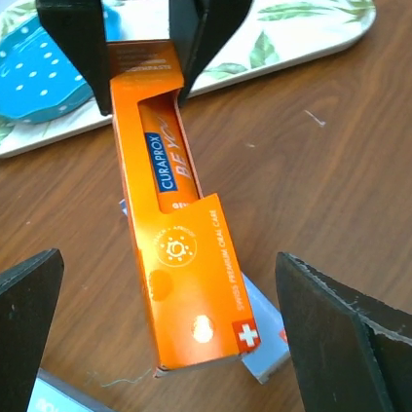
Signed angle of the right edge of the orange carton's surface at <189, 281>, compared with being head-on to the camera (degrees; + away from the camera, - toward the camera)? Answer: 3
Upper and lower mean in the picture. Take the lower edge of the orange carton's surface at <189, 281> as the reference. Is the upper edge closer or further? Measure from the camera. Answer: Further
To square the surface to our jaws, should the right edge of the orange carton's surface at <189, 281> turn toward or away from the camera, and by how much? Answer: Turn it 2 degrees toward the camera
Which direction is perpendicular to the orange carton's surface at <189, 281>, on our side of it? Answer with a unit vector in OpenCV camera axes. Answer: x=0.09, y=-0.44, z=-0.89
